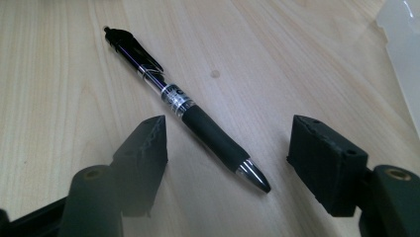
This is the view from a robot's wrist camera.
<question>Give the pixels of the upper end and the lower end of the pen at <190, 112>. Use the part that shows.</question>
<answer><106, 26> and <268, 192></answer>
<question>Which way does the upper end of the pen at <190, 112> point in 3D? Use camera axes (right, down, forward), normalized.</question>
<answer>[-0.65, -0.65, 0.40]</answer>
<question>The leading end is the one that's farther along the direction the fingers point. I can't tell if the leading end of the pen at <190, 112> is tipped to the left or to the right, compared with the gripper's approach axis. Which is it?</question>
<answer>left</answer>
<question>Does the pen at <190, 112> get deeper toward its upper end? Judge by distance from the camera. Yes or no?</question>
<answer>yes</answer>
